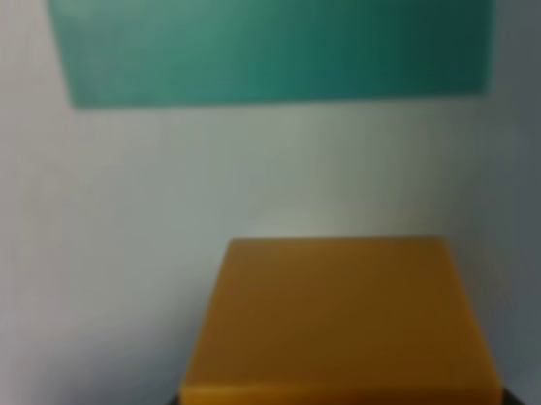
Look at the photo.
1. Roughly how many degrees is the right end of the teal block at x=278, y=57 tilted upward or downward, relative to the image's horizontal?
Upward by 2°.
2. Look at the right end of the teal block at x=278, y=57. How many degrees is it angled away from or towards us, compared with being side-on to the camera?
Towards us by 2°.
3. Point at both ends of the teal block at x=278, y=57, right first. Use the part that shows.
x=491, y=49 and x=57, y=63
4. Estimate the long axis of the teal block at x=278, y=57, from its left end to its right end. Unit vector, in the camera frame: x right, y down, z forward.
[1.00, -0.04, -0.05]
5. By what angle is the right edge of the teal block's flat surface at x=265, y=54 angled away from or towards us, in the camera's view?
Towards us by 2°.
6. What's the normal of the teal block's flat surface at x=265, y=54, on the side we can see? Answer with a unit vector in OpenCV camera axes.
[-0.03, 0.36, -0.93]
